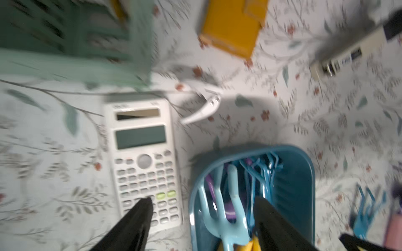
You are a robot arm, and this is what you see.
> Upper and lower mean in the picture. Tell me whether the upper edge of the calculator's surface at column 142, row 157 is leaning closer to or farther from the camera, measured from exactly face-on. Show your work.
Normal (right, down, forward): x=0.23, y=0.10, z=-0.97
Result: Closer
